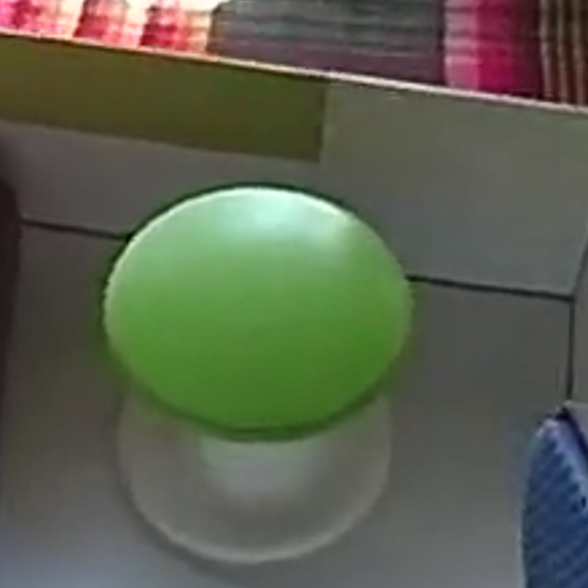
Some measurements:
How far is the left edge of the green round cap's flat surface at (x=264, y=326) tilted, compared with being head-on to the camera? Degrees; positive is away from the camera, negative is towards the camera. -1
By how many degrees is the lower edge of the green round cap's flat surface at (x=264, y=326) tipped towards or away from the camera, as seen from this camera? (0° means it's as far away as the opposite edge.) towards by 35 degrees
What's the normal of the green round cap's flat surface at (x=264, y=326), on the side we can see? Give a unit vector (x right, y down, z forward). (0.03, -0.59, -0.81)
